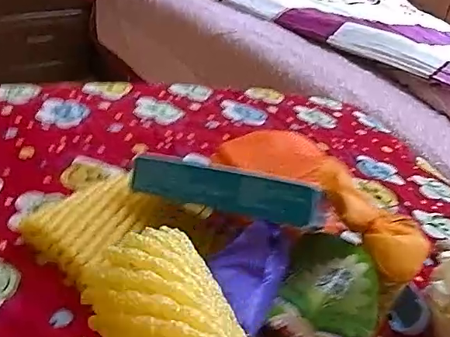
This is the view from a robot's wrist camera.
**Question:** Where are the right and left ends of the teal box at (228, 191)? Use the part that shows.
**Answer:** (323, 214) and (132, 171)

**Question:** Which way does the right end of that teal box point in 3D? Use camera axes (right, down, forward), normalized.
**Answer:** x=0.91, y=0.19, z=-0.36

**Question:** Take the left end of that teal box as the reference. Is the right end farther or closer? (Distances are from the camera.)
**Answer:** closer

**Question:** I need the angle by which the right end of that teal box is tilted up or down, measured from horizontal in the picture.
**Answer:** 13 degrees down

